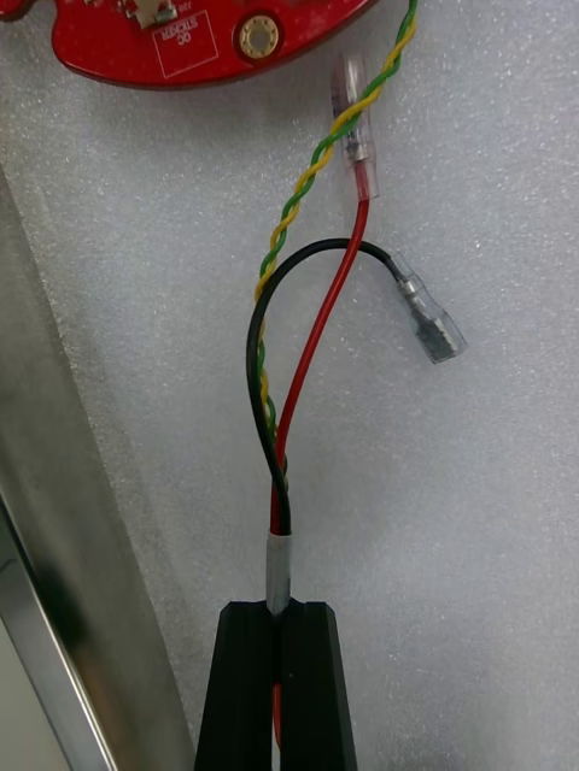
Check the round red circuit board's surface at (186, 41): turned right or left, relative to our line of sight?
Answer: left
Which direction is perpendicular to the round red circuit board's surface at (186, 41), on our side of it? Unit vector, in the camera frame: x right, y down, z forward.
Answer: (-0.14, 0.21, -0.97)
